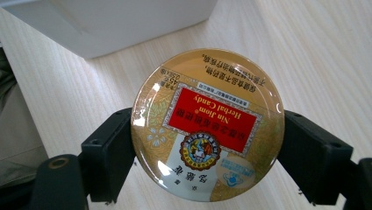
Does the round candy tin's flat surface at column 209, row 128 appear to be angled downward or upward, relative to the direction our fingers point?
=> Upward.
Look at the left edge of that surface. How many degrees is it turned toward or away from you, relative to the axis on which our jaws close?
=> 0 degrees.
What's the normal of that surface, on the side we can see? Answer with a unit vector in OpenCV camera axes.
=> (0.01, 0.01, -1.00)
